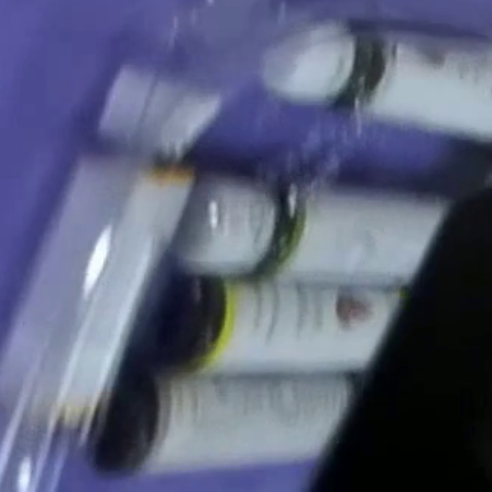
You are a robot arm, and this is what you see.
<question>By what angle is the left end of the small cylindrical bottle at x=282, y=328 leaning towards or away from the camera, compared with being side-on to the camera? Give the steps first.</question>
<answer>Ends: left x=160, y=325; right x=394, y=332
Axis, right to left (right, down, forward): (-0.84, -0.15, -0.52)
Result: 34 deg towards</answer>
